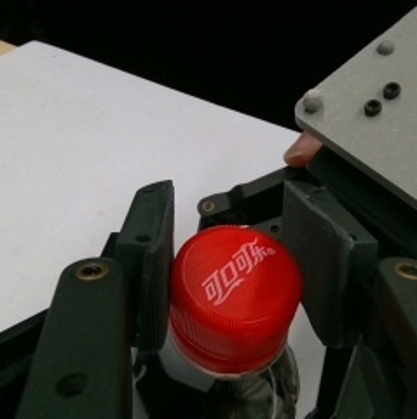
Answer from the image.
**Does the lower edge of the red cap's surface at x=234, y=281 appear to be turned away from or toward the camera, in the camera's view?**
toward

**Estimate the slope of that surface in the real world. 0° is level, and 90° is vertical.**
7 deg

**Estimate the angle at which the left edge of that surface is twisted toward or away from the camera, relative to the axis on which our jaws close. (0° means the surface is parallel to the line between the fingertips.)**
toward by 3 deg

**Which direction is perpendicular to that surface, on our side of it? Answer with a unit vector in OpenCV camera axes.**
(0.06, -0.66, -0.75)

